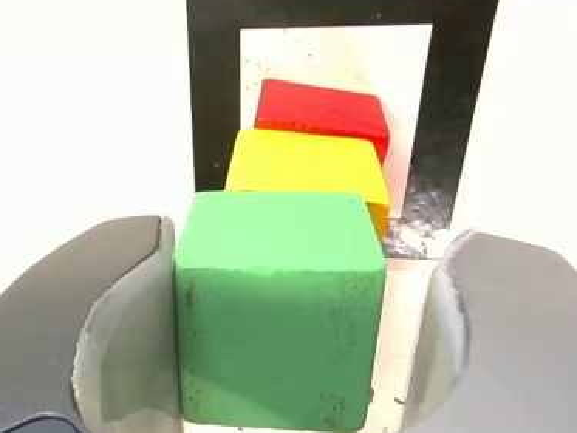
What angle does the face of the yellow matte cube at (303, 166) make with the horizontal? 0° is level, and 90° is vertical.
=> 87°
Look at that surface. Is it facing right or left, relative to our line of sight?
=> right
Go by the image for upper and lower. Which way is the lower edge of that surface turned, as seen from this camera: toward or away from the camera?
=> toward
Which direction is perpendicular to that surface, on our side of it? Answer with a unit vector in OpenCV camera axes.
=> (0.08, -0.85, -0.52)
